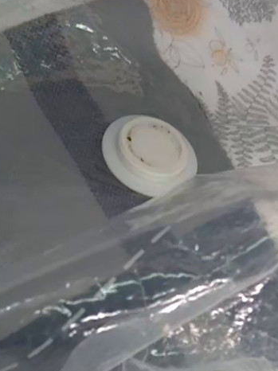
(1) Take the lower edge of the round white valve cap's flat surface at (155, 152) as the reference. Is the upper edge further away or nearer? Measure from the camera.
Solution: further away
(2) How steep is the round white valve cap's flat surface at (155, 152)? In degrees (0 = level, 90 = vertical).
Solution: 9°
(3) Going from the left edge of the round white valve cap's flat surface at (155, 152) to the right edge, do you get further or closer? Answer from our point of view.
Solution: further
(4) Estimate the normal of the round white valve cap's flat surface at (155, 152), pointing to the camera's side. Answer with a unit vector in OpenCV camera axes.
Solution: [0.34, -0.49, -0.80]
